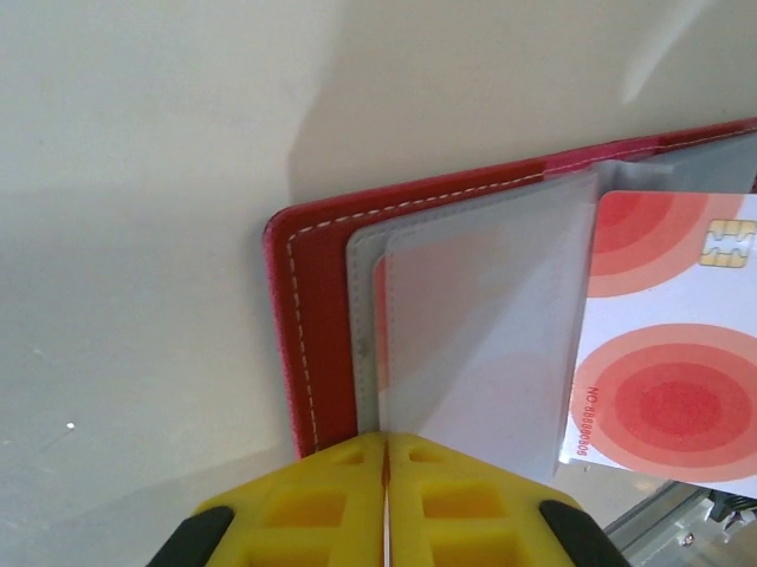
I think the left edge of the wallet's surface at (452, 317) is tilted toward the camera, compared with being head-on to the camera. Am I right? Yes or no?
yes

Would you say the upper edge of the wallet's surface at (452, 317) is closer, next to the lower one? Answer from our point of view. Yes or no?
yes

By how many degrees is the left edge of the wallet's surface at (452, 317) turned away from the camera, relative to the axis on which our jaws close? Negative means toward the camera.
-32

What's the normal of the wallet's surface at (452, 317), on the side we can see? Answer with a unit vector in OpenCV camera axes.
(0.52, 0.35, -0.78)

